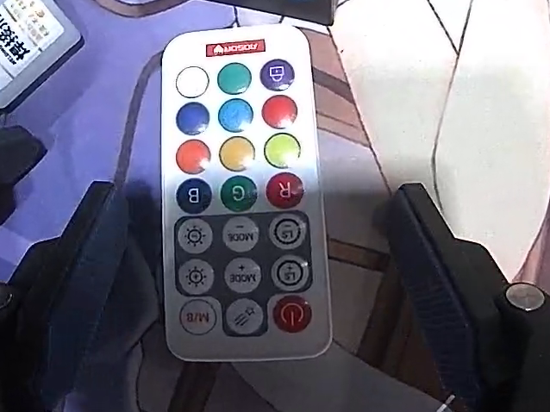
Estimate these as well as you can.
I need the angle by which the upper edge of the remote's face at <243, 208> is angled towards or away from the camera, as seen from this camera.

Away from the camera by 6°.

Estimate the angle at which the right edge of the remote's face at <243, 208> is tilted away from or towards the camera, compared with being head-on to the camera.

Towards the camera by 6°.

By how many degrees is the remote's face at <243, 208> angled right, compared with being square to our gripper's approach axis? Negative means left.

-6

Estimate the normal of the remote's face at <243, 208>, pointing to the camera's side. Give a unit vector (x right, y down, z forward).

[-0.05, -0.10, -0.99]

